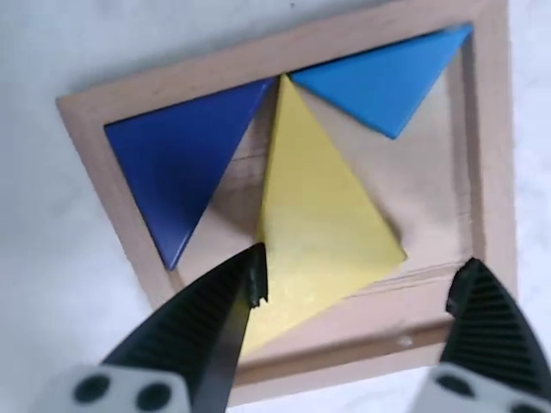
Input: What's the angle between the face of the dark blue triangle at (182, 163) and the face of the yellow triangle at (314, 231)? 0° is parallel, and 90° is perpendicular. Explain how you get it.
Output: Normal (right, down, forward): [0.01, 0.36, -0.93]
Other normal: [0.01, 0.38, -0.93]
Result: 1 degree
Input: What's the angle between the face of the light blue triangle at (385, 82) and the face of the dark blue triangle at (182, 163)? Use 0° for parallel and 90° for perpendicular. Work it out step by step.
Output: Normal (right, down, forward): [-0.04, 0.33, -0.94]
Other normal: [0.01, 0.36, -0.93]
Result: 4 degrees
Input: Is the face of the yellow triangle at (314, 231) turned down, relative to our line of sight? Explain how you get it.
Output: Normal (right, down, forward): [0.01, 0.38, -0.93]
Result: yes
